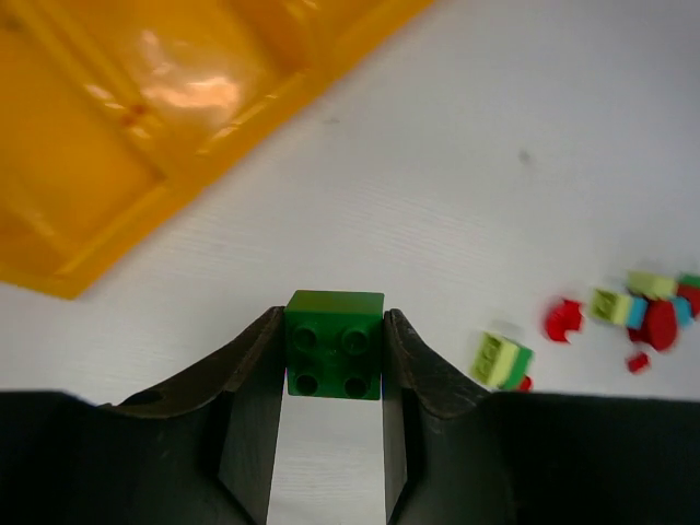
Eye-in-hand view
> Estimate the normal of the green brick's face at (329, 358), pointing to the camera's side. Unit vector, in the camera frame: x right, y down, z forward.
x=-0.06, y=0.25, z=-0.97
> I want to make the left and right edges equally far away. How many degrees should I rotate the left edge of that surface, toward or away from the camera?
Turn it 7 deg toward the camera.
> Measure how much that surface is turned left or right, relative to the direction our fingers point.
5 deg left.
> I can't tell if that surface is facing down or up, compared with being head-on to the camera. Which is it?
Down.
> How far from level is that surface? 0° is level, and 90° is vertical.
21 deg.
